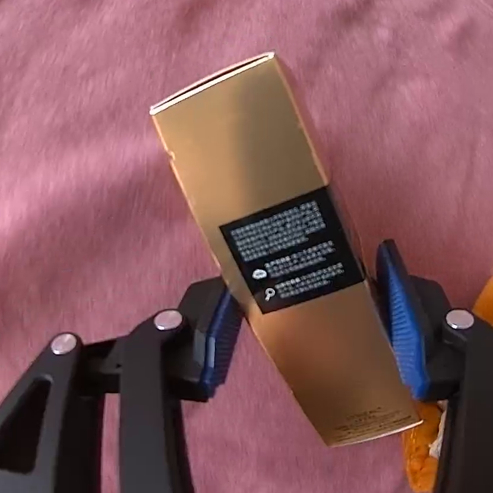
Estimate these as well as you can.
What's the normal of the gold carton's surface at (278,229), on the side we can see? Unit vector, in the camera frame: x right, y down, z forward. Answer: [-0.13, 0.37, -0.92]
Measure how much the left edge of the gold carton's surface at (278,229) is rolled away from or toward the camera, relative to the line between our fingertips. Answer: toward by 2°
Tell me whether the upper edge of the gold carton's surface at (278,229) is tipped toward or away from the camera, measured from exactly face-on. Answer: toward
